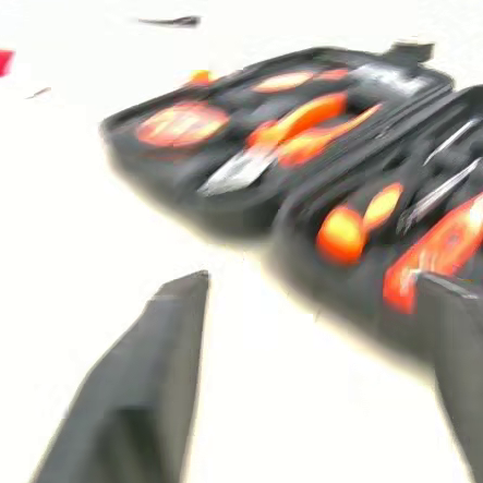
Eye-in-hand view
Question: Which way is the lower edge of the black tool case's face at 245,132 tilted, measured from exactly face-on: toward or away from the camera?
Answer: toward

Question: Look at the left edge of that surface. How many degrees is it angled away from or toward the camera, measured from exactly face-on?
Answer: away by 3°

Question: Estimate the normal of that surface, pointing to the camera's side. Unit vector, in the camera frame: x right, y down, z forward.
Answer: (-0.04, -0.78, -0.62)

